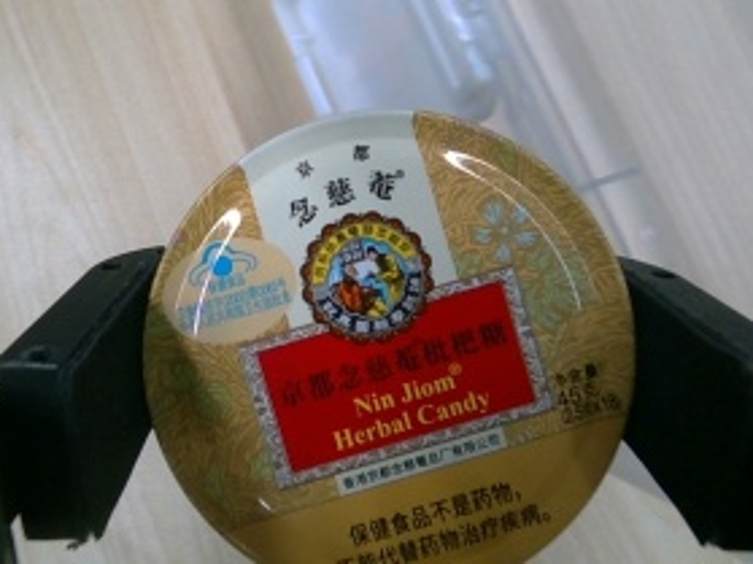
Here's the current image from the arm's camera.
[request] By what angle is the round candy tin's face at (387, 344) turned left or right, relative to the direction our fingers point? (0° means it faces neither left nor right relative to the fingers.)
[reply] 1 degree left
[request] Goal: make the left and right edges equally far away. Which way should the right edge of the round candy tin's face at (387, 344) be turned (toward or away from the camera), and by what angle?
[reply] Turn it 6 degrees toward the camera
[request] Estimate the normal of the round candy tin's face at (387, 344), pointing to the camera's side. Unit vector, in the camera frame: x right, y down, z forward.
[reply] (0.09, 0.06, -0.99)
